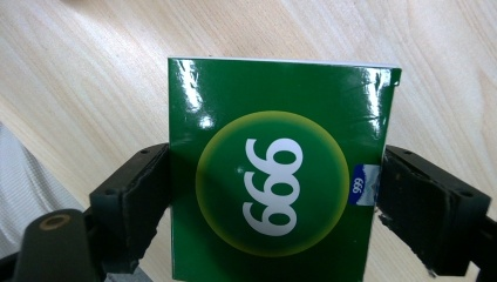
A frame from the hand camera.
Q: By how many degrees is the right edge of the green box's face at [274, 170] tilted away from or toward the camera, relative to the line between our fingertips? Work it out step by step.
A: Normal (right, down, forward): (-0.07, 0.22, -0.97)
Line between the fingertips: (1.00, 0.01, 0.01)
Result: Toward by 4°
